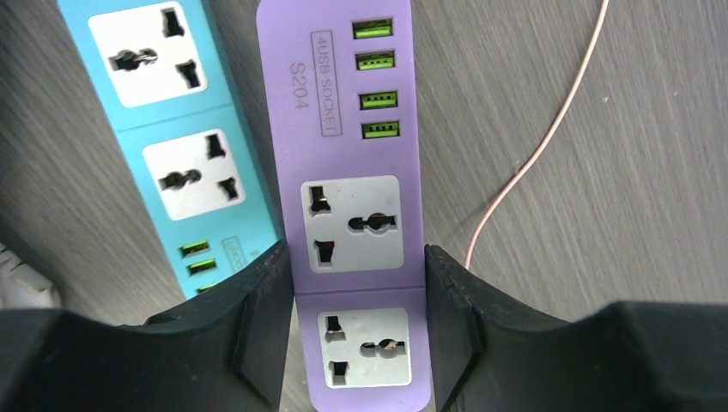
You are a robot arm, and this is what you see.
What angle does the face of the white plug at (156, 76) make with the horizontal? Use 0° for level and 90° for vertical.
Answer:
0°
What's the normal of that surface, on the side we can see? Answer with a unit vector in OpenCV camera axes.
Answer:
(0.22, 0.25, -0.94)
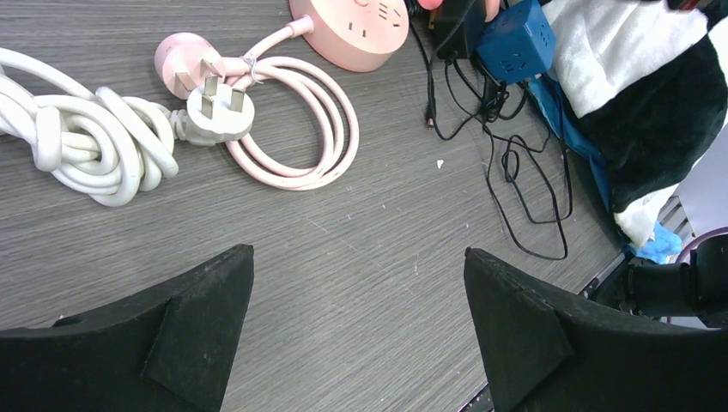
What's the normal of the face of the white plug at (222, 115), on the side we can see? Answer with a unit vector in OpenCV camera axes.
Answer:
(0.41, -0.33, -0.85)
